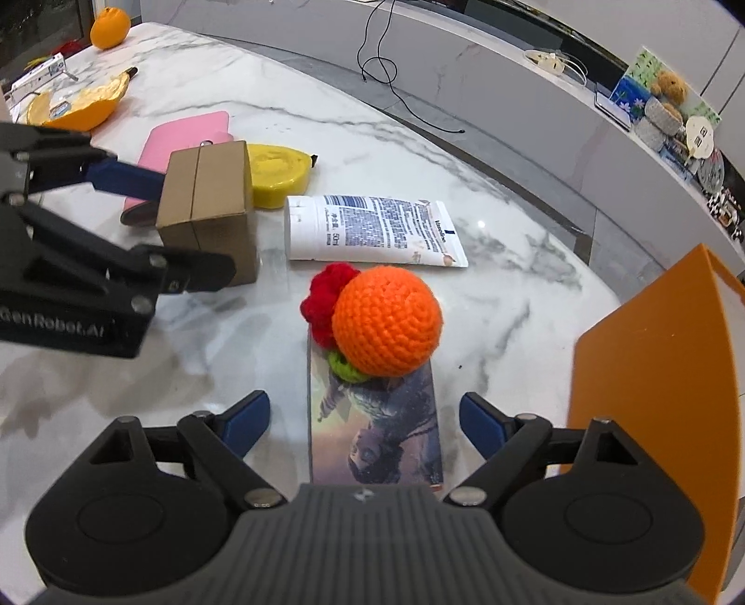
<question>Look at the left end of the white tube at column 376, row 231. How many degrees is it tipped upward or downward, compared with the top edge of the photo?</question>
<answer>up by 4 degrees</answer>
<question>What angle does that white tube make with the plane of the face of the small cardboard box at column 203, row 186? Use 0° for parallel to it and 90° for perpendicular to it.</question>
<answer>12 degrees</answer>
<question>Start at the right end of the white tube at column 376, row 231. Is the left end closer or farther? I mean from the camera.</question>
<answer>closer</answer>
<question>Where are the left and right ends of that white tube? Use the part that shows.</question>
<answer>column 282, row 226 and column 471, row 240</answer>
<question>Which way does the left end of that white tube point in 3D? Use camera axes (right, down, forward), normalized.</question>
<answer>[-0.90, 0.03, -0.44]</answer>
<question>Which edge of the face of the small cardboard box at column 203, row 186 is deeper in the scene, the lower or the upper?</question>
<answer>upper</answer>
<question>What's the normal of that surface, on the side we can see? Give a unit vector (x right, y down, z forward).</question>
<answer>[0.19, -0.46, -0.87]</answer>
